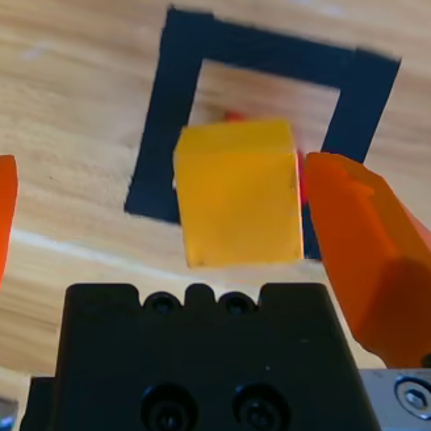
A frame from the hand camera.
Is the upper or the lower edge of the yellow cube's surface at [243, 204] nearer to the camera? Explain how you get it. Normal (right, down, forward): (-0.06, 0.41, -0.91)
Result: the upper edge
